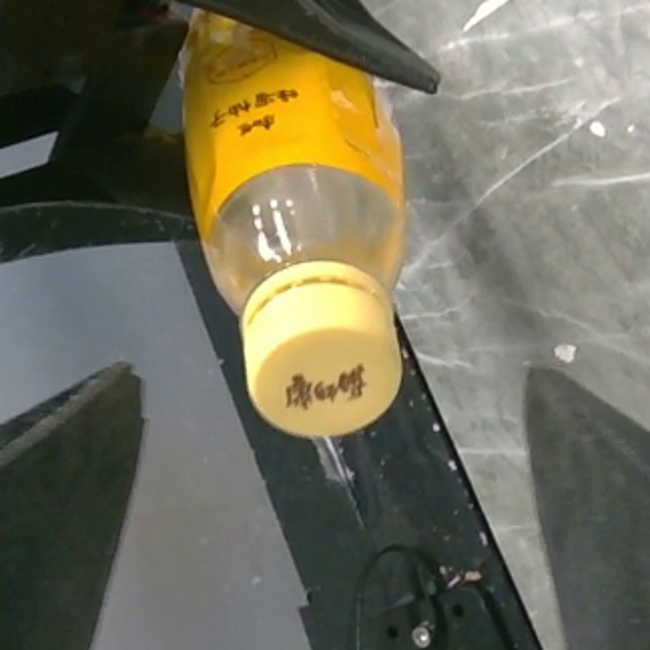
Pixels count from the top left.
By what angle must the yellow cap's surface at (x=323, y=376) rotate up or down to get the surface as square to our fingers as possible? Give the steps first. Normal (right, down, forward): x=0.07, y=0.53, z=-0.85
Fingers: x=0.04, y=-0.80, z=0.60
Result: Turn it 21 degrees down
